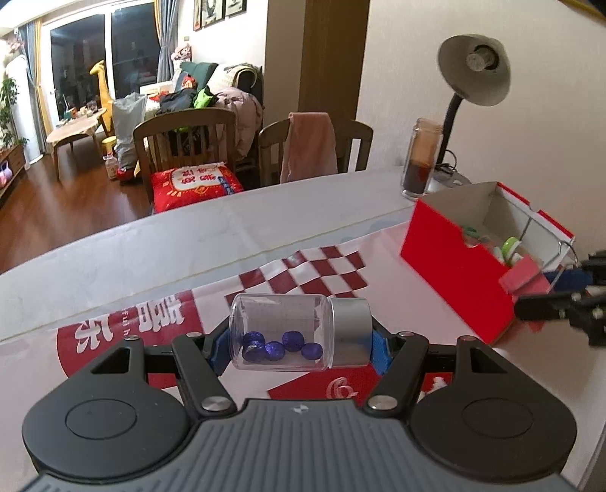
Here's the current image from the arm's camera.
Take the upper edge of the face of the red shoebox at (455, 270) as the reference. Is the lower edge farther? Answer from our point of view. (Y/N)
Y
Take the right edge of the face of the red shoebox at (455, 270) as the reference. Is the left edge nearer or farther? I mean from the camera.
farther
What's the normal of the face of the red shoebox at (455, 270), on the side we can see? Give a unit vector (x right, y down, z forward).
x=-0.89, y=0.25, z=-0.37
